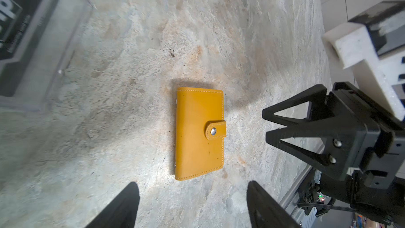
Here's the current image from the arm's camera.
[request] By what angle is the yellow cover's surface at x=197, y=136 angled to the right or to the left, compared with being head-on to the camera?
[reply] 35° to the right.
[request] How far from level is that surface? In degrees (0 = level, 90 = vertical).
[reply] 2°.
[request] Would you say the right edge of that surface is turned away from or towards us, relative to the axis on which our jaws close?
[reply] Away from us.
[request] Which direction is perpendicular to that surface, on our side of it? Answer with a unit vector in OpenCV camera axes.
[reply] x=0.59, y=0.06, z=-0.81
